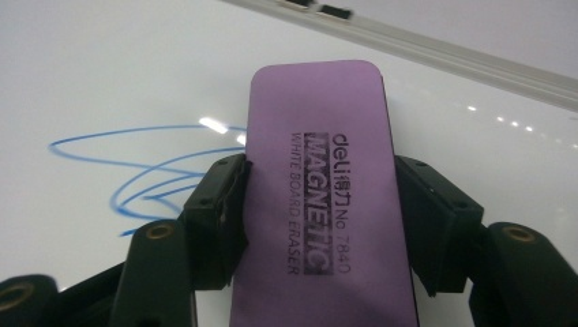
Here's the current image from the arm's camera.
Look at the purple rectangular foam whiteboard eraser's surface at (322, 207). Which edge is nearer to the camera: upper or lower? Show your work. Normal (right, down, forward): (-0.12, -0.35, -0.93)
Result: The lower edge.
